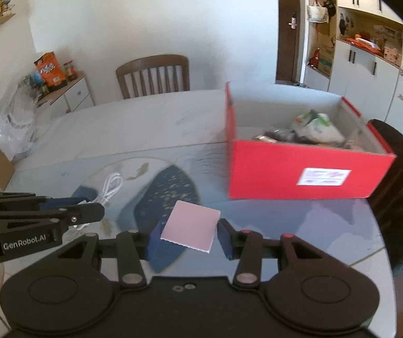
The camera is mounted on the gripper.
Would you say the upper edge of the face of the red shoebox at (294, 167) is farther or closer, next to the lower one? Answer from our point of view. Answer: closer
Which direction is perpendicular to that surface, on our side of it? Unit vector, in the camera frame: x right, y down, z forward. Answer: x=-0.09, y=0.73, z=-0.67
